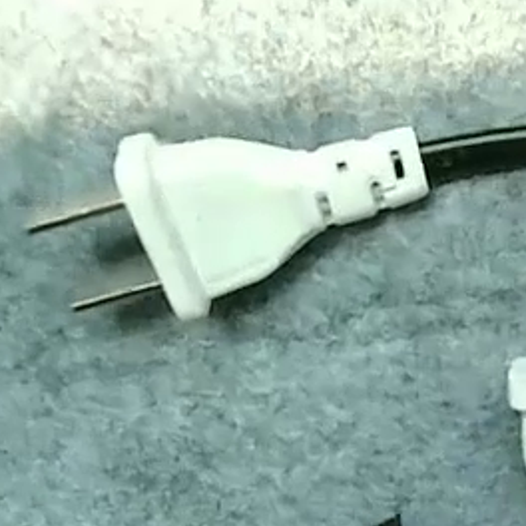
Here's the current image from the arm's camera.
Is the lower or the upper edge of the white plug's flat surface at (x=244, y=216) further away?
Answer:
lower
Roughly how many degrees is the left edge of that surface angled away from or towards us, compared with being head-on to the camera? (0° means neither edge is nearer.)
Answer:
3° away
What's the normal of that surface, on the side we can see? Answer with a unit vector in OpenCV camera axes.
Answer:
[-0.03, 0.26, -0.97]
